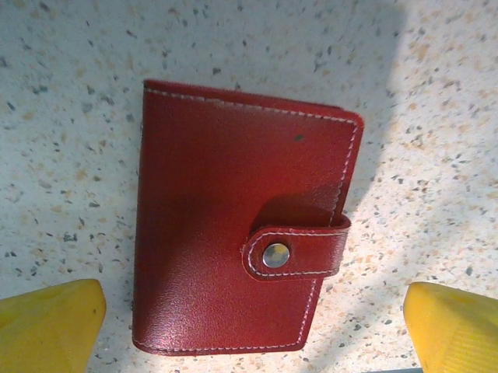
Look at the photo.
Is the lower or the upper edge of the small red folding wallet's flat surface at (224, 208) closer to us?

upper

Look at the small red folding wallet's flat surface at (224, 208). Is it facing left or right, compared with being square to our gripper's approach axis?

right

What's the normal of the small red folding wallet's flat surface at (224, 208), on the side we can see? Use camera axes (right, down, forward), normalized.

(0.14, 0.33, -0.93)

